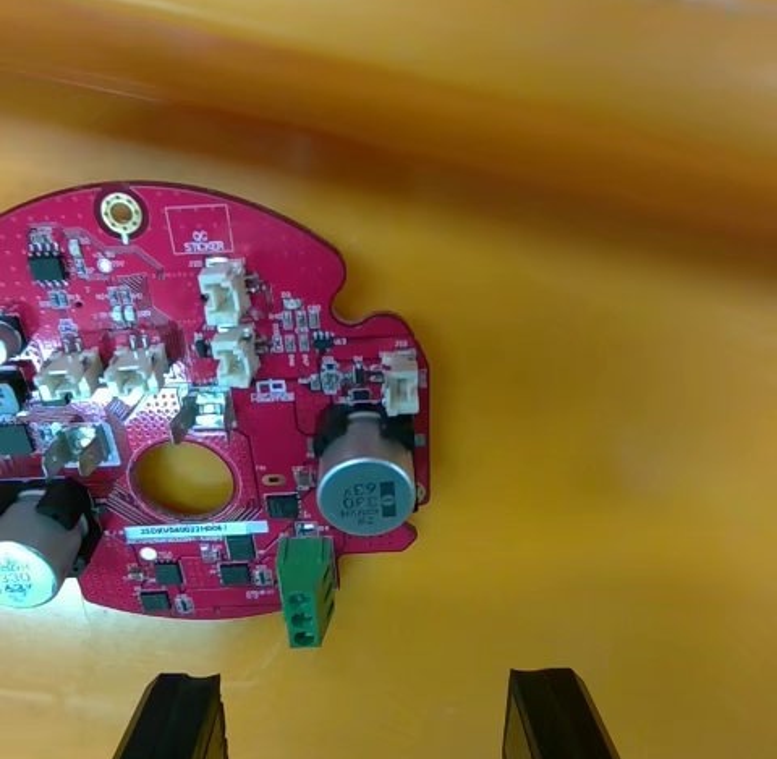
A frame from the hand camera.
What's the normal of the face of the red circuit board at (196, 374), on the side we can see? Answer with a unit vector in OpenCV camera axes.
(0.03, 0.47, -0.88)
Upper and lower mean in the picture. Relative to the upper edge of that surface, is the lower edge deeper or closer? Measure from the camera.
Deeper.
